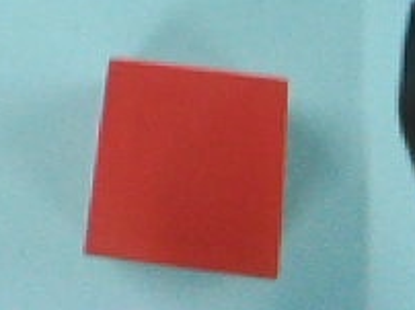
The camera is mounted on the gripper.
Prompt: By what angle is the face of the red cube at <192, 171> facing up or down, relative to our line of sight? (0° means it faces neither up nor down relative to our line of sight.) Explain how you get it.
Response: Normal (right, down, forward): [0.07, -0.12, -0.99]
Result: 6 degrees up

